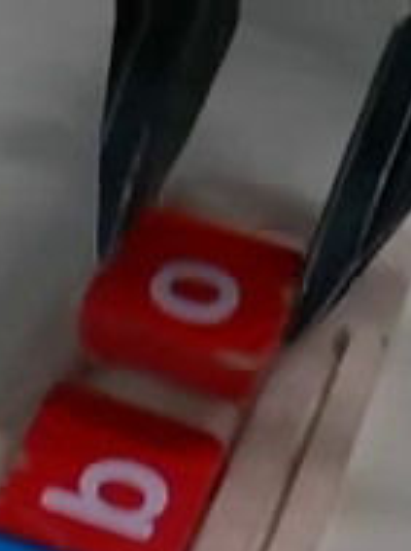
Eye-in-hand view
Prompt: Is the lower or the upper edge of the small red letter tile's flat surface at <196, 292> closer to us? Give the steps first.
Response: Normal (right, down, forward): x=0.07, y=-0.69, z=-0.72
Result: the lower edge

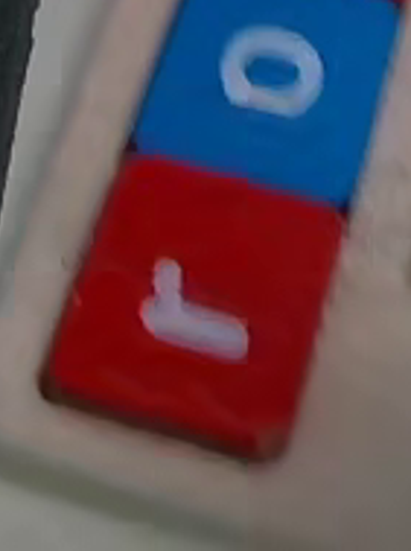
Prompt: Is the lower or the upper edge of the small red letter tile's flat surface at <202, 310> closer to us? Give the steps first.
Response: Normal (right, down, forward): x=-0.04, y=-0.22, z=-0.97
Result: the lower edge

